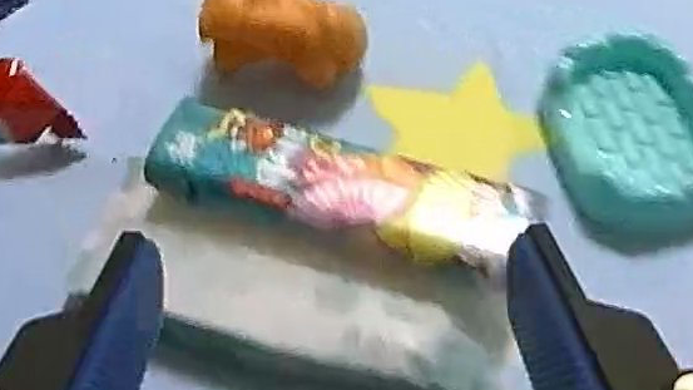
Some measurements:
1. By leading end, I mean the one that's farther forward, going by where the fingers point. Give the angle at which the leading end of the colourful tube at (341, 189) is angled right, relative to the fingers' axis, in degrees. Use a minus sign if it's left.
-69
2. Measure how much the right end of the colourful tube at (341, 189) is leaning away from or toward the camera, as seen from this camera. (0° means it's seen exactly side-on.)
17° toward.
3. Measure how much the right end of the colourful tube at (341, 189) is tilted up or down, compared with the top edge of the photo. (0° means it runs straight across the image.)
15° down.
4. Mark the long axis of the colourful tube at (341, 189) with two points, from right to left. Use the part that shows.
(532, 237) and (151, 135)
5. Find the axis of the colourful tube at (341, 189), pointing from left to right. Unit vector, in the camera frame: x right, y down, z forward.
(0.93, 0.25, -0.26)
